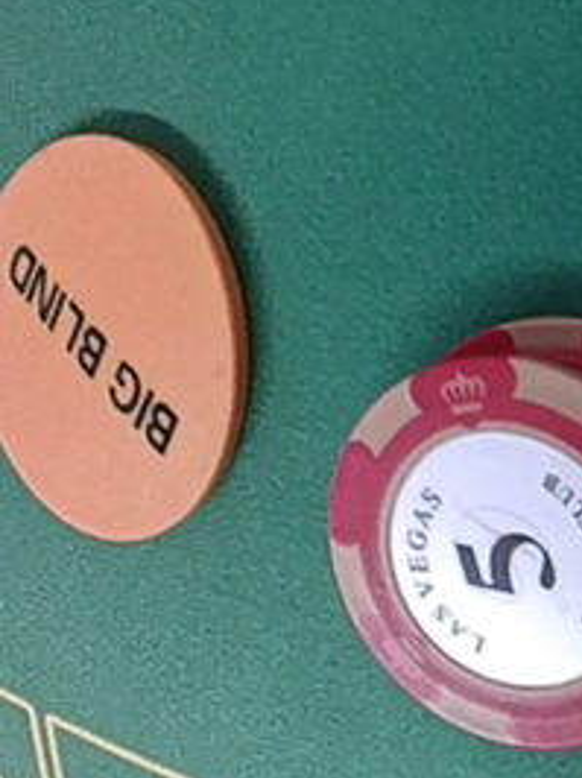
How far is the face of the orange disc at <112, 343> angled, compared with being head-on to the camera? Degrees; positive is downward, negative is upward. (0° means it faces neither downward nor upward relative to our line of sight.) 10
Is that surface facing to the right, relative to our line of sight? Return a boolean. false
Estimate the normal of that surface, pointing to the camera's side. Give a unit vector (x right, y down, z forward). x=-0.57, y=0.16, z=-0.80
